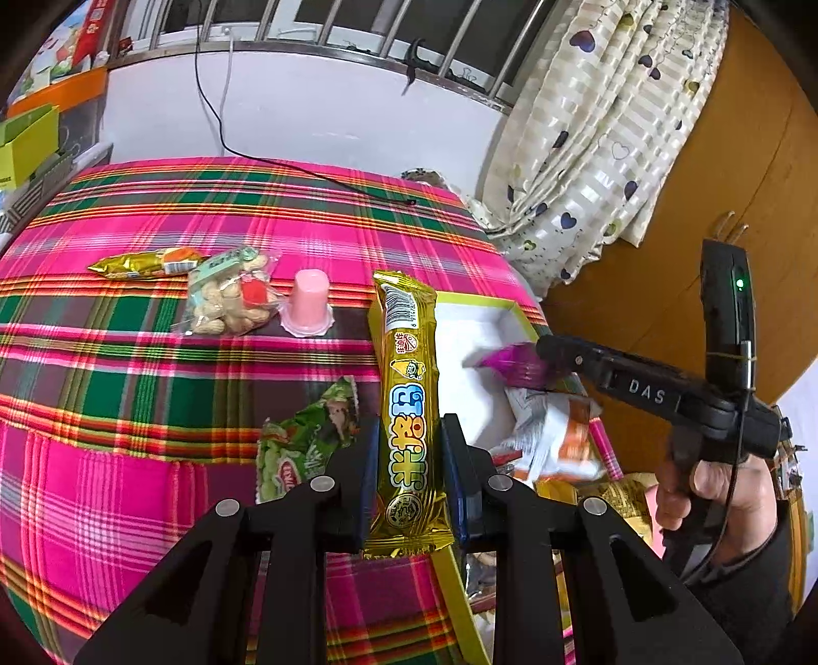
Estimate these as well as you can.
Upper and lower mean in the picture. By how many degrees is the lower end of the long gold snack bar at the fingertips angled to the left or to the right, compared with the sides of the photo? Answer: 0 degrees
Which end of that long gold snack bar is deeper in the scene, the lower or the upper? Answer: the upper end
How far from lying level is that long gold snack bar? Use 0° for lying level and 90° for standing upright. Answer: 8 degrees
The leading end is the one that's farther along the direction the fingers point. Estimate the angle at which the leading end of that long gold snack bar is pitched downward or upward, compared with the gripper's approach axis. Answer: 42 degrees upward
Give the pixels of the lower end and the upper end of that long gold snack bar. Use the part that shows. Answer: (408, 556) and (409, 270)
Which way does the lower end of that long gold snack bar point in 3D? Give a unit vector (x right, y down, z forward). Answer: [0.00, 0.82, -0.57]
